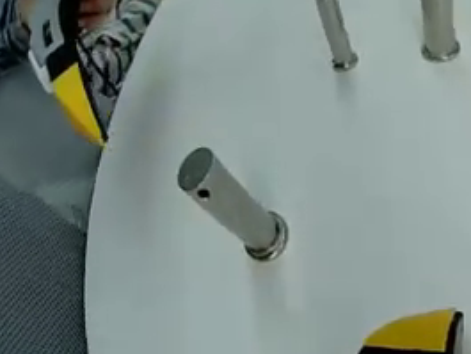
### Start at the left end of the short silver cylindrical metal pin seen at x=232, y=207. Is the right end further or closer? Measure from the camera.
Further

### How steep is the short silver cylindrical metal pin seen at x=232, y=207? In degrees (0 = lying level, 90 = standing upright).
89°

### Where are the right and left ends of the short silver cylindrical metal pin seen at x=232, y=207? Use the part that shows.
x=283, y=250 and x=185, y=160

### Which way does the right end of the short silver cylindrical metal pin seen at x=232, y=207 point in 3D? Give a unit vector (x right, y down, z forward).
(0.52, 0.51, 0.68)

